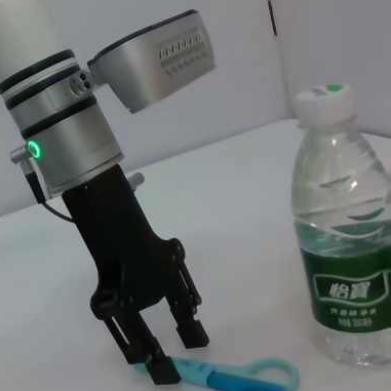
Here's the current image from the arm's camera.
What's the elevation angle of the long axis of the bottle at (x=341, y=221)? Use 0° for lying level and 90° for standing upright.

80 degrees.

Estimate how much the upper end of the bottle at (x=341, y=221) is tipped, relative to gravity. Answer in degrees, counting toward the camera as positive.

-8

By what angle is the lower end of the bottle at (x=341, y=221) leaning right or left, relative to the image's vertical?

4 degrees right.

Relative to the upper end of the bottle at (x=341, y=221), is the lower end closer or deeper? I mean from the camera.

Deeper.

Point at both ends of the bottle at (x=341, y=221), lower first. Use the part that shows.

(x=352, y=364) and (x=331, y=85)

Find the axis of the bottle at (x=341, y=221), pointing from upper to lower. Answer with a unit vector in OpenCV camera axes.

(0.10, 0.97, 0.22)

